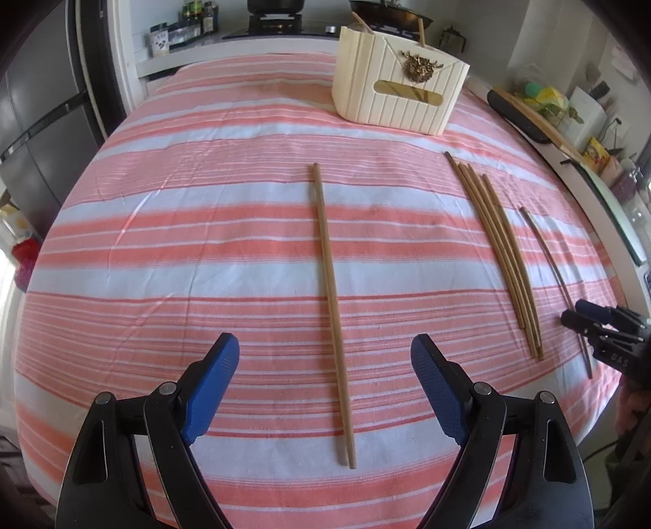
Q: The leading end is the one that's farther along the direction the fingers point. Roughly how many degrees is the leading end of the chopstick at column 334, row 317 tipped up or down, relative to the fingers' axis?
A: up by 44 degrees
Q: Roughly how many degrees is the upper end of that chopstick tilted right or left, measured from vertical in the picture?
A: left by 7 degrees
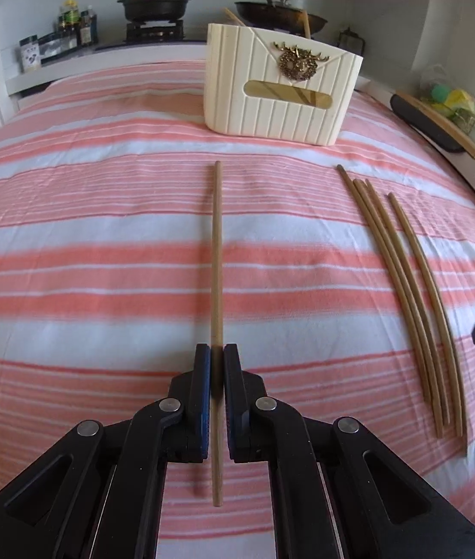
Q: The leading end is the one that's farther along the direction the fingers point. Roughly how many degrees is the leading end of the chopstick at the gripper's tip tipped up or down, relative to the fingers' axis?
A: up by 42 degrees
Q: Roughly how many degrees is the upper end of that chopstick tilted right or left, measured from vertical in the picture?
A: 0 degrees
